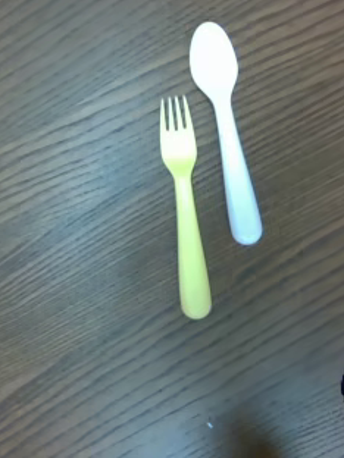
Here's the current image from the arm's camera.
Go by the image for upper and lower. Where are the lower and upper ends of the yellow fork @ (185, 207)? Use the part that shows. (197, 319) and (173, 97)
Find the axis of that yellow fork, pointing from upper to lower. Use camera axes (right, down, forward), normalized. [0.10, 0.99, 0.09]
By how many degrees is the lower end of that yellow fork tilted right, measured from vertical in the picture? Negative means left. 6
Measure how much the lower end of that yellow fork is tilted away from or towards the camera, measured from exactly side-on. away from the camera by 3 degrees
